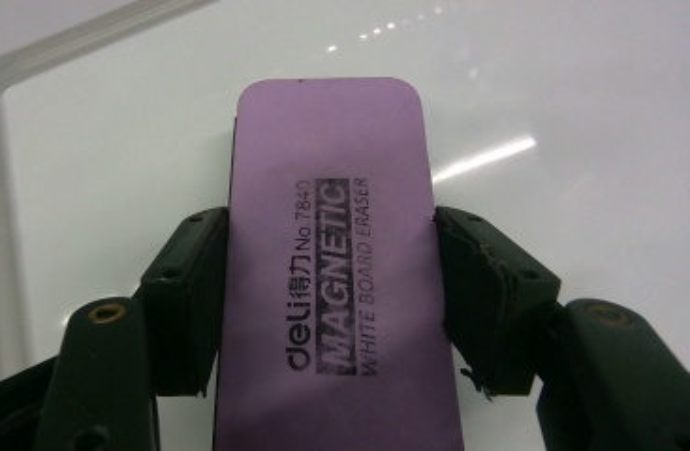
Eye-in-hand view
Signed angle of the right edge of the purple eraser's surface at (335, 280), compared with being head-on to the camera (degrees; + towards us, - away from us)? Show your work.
Normal (right, down, forward): x=0.09, y=-0.36, z=-0.93
Result: -4
